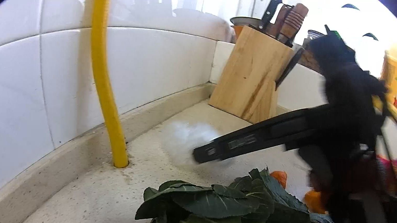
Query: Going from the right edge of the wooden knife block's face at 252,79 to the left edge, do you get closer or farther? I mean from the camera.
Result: Farther
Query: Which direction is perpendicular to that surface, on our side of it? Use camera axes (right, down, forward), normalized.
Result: x=-0.56, y=0.21, z=-0.80
